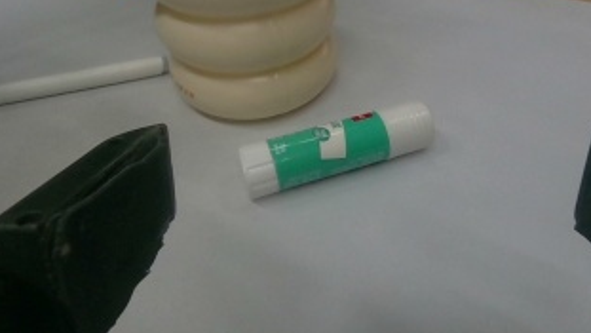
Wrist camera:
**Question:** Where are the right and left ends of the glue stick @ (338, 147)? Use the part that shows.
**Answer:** (431, 118) and (245, 177)

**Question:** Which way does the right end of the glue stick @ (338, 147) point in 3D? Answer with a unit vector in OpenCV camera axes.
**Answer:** (0.94, -0.29, 0.15)

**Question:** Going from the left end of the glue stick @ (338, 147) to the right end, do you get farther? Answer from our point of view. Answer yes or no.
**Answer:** Yes

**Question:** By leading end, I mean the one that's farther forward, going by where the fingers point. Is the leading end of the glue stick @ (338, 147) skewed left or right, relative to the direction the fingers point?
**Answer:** Right

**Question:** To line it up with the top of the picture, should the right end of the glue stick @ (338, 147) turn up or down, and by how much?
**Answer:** Turn it down by 17 deg

